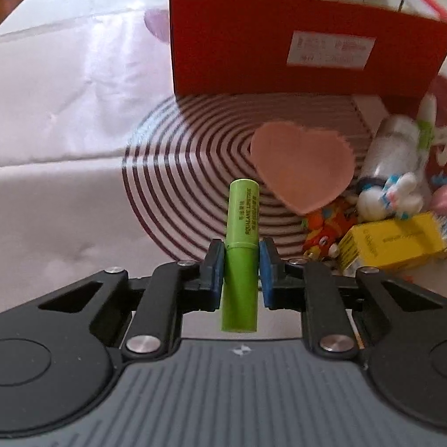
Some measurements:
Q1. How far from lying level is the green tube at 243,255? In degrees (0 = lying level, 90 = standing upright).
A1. 2°

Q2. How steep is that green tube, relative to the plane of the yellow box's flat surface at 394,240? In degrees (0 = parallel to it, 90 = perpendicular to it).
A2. 1°

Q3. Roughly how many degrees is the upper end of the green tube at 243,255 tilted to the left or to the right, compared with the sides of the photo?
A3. 2° to the right

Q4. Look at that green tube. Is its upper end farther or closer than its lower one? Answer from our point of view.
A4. Farther

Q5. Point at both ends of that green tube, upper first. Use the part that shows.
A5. 245,179 and 240,331

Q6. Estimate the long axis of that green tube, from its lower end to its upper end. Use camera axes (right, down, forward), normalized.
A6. x=0.06, y=-0.89, z=0.45

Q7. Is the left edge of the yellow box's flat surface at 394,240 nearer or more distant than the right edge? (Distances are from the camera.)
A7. Nearer

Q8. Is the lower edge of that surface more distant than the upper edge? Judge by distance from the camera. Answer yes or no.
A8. No

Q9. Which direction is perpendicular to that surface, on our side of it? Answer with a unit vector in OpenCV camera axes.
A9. x=0.08, y=-0.46, z=-0.88

